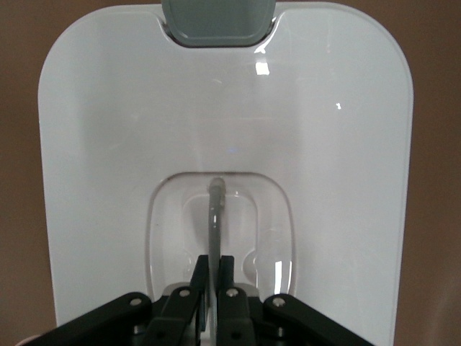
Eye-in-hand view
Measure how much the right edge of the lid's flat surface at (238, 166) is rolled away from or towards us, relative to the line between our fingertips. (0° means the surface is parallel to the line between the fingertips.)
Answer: towards us by 3 degrees
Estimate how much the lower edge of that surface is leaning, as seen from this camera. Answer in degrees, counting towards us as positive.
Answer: -6
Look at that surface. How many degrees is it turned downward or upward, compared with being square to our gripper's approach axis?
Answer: downward by 3 degrees
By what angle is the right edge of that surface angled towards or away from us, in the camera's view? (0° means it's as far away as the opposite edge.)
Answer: towards us by 2 degrees
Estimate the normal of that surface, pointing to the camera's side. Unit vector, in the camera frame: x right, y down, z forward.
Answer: (-0.06, 0.13, -0.99)
